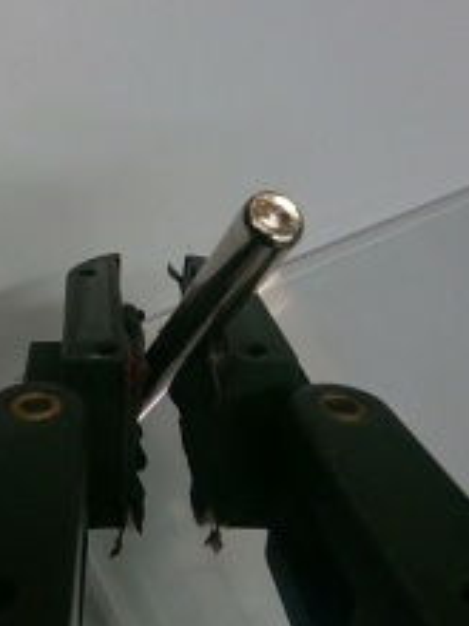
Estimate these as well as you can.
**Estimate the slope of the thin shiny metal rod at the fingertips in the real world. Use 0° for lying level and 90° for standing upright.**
73°

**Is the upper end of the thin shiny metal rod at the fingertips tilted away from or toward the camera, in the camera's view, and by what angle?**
Toward by 41°

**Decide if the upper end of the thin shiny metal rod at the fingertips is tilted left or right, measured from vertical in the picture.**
Right

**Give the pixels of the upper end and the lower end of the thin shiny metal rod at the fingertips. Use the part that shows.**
(289, 200) and (126, 410)

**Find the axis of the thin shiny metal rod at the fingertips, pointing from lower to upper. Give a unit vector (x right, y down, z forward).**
[0.50, -0.61, -0.62]

